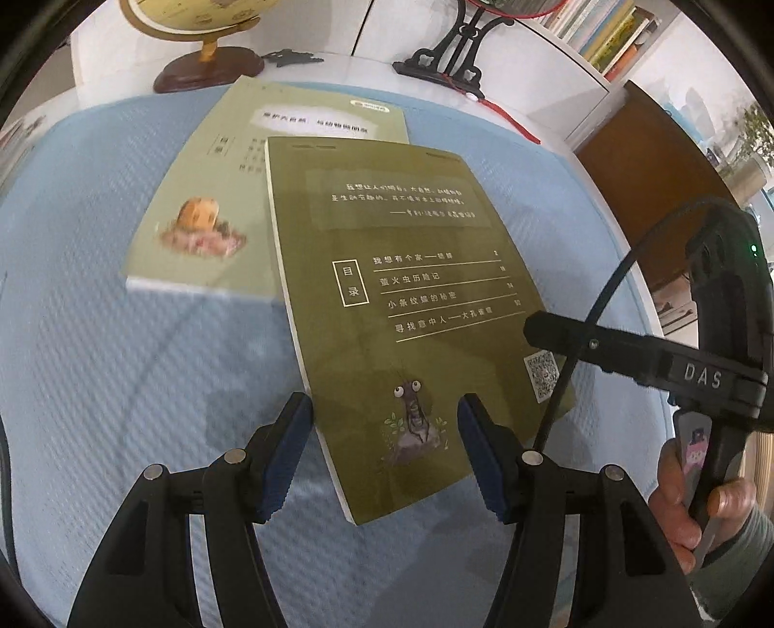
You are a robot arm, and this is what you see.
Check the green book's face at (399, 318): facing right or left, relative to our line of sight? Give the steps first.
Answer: Normal (right, down, forward): (0.34, -0.39, -0.85)
Result: Right.
